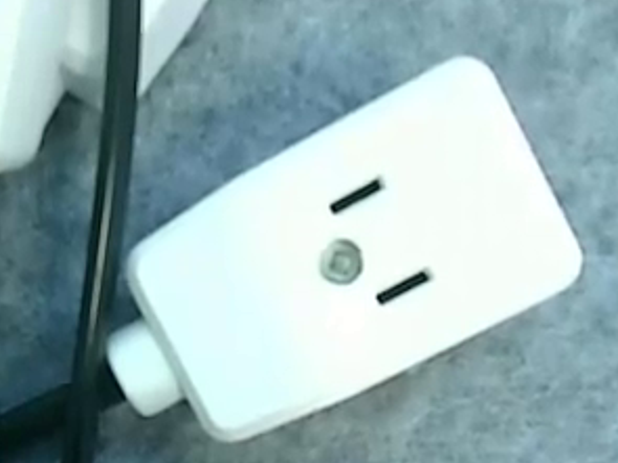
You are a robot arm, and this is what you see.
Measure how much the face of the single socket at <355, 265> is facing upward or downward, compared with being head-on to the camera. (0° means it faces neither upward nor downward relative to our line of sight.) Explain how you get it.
Normal (right, down, forward): (0.01, -0.11, -0.99)
Result: Up by 4 degrees

